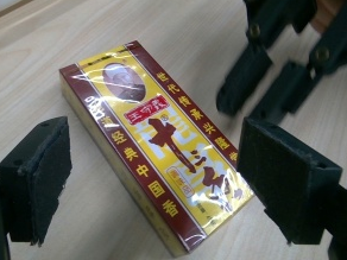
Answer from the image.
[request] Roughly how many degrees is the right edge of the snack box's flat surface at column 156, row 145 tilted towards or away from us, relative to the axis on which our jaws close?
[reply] Away from us by 8 degrees
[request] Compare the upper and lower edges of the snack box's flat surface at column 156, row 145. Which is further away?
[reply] The upper edge
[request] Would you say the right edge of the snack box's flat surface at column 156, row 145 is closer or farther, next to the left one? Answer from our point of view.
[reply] Farther
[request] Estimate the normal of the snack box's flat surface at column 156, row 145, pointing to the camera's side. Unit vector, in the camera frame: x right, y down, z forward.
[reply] (0.27, -0.48, -0.83)
